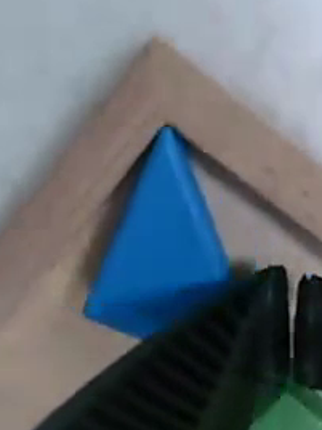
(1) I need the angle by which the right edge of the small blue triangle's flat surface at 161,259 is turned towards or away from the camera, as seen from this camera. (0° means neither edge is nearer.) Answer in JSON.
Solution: {"direction": "towards", "degrees": 9}
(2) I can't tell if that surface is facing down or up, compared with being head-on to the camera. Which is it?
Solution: down
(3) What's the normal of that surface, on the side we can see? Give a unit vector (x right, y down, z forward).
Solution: (-0.15, 0.24, -0.96)
